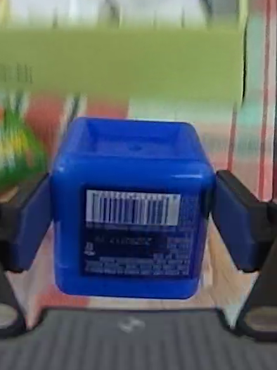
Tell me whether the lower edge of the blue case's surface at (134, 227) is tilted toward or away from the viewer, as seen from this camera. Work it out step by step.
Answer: Normal (right, down, forward): (0.01, 0.32, -0.95)
Result: Away.
